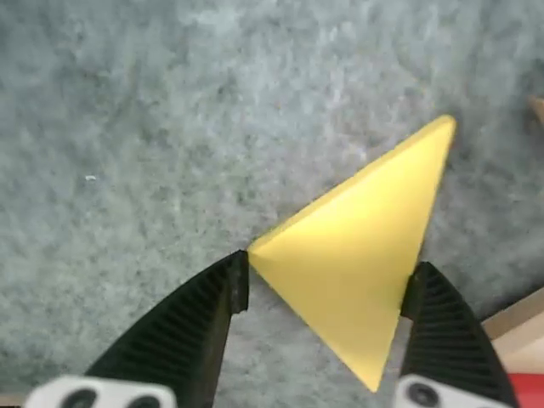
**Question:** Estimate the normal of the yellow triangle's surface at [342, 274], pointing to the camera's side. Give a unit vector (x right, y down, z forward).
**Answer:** x=-0.03, y=0.39, z=-0.92

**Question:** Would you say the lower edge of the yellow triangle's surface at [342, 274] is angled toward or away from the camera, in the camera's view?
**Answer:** away

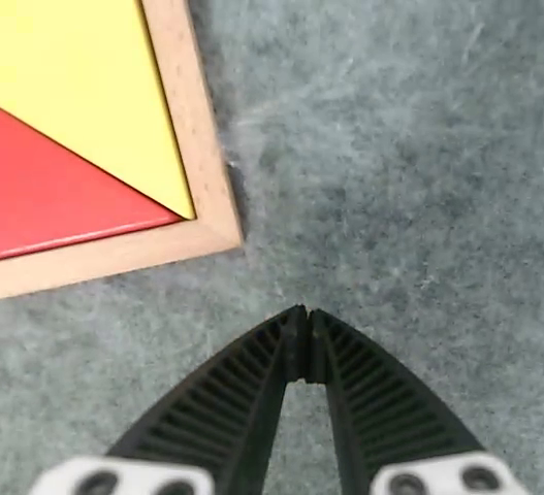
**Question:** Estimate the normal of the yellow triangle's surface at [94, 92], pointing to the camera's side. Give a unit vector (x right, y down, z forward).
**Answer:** x=-0.04, y=0.12, z=-0.99

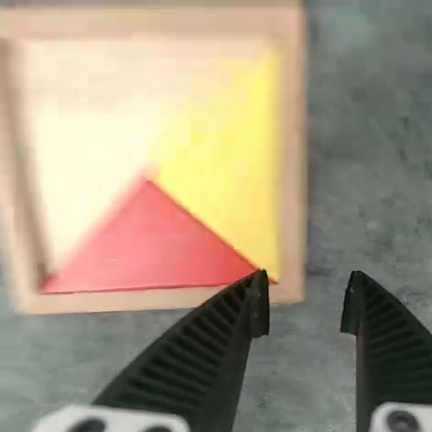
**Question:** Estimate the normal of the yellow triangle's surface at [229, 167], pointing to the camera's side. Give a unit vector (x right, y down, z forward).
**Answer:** x=-0.14, y=0.27, z=-0.95

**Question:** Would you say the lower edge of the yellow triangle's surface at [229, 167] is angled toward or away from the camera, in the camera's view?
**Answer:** away

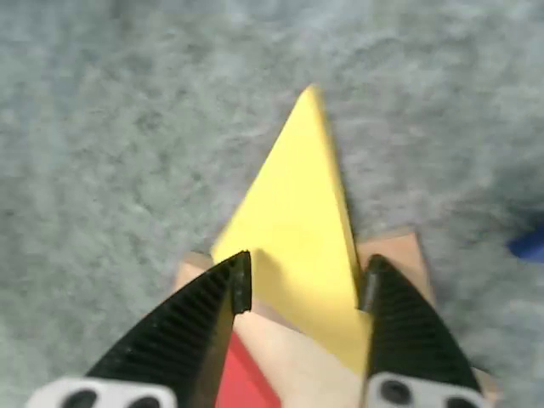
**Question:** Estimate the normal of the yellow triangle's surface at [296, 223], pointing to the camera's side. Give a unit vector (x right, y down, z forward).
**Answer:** x=-0.36, y=0.38, z=-0.85

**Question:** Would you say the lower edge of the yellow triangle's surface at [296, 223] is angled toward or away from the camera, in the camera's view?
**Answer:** away

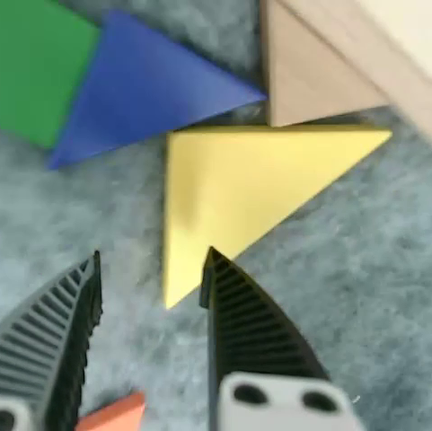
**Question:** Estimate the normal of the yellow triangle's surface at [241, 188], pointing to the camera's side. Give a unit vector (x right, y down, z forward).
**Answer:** x=0.23, y=0.50, z=-0.84

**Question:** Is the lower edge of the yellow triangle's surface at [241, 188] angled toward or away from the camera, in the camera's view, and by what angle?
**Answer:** 27 degrees away

